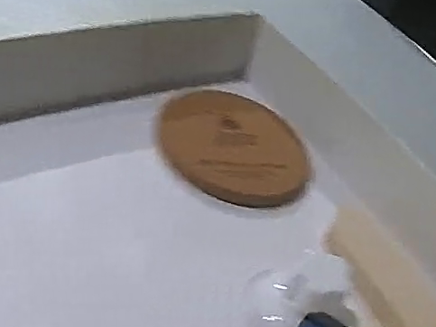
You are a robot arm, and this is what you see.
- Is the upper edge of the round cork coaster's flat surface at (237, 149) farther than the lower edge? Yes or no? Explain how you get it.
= Normal (right, down, forward): (0.31, -0.71, -0.63)
Result: yes
